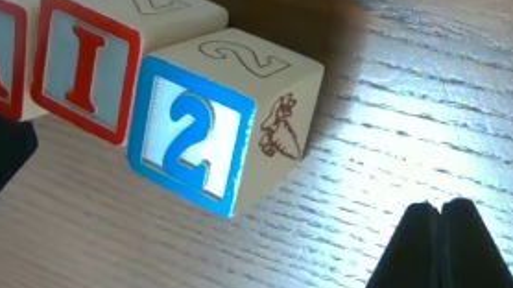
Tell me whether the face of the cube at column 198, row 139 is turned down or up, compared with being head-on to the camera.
Down.
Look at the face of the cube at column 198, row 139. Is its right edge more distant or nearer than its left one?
Nearer.
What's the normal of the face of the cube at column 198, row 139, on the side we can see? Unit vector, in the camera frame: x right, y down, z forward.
(-0.55, 0.33, -0.77)
